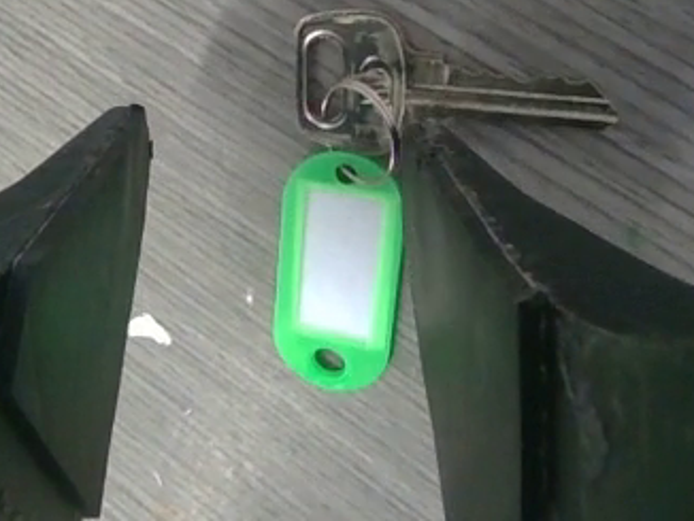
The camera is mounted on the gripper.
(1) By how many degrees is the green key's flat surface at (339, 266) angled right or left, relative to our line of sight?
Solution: 19° left
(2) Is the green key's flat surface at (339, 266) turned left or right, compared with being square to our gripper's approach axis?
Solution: left
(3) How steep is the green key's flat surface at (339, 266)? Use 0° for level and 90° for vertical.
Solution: 4°
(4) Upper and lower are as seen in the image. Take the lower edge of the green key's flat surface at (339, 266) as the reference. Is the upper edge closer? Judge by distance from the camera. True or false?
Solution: true
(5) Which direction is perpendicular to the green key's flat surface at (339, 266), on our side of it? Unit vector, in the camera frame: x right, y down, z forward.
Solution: x=-0.29, y=0.43, z=-0.86
